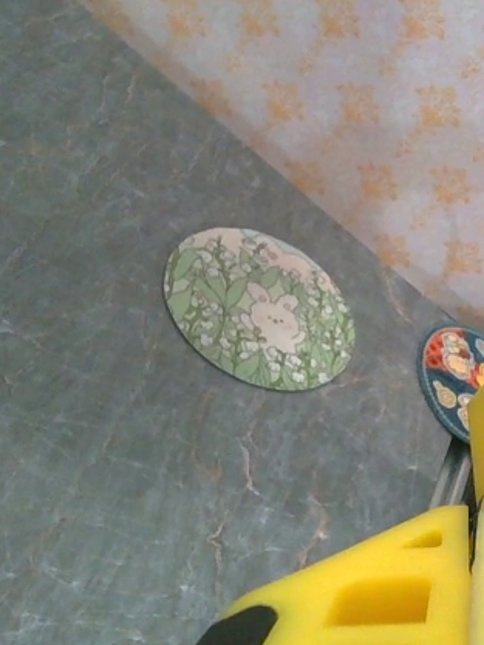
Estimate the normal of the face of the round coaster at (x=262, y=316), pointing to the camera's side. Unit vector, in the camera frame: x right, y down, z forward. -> x=0.41, y=-0.56, z=-0.72
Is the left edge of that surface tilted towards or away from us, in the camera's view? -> towards us
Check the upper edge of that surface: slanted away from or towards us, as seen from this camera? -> away from us
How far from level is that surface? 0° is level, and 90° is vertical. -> 0 degrees
